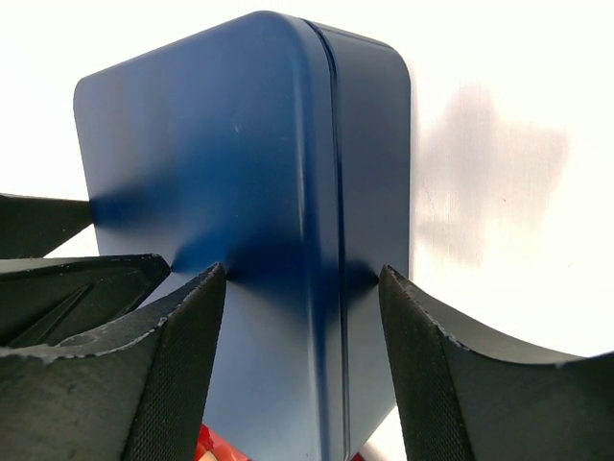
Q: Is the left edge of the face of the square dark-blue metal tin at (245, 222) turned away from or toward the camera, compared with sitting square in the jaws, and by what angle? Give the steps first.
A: Normal (right, down, forward): x=-0.63, y=0.22, z=-0.74
Line between the fingertips: x=1.00, y=0.01, z=0.00
Result: 39 degrees away
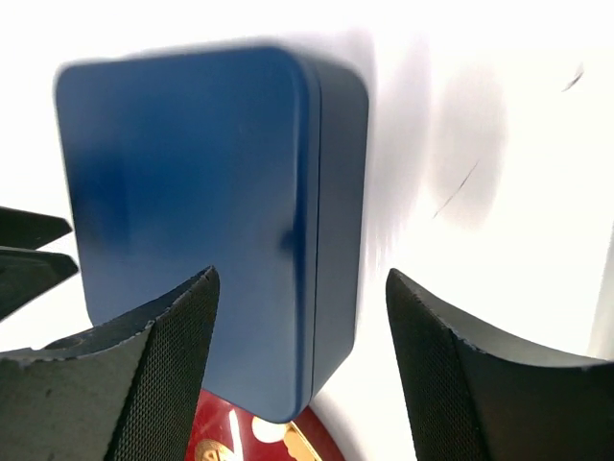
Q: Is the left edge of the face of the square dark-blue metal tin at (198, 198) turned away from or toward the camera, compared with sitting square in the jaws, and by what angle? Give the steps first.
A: Normal (right, down, forward): x=-0.51, y=0.22, z=-0.83
Line between the fingertips: x=1.00, y=0.01, z=0.00
Result: 30 degrees away
